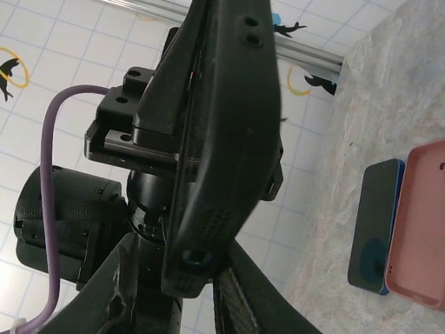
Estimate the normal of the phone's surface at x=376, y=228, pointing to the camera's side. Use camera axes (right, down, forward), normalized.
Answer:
[-0.95, -0.29, -0.12]
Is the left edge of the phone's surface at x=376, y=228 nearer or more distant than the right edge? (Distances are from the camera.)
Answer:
More distant
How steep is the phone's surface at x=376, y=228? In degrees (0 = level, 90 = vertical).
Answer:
2°
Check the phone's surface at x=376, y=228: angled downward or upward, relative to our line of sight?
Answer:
Up
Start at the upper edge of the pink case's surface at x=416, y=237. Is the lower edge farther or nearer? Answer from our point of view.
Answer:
Nearer
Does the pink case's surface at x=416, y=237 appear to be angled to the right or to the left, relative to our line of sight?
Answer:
Left
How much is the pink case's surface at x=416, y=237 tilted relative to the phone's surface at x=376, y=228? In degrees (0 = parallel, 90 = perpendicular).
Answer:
2°
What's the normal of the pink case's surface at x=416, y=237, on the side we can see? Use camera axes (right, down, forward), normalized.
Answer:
[-0.94, -0.32, -0.12]
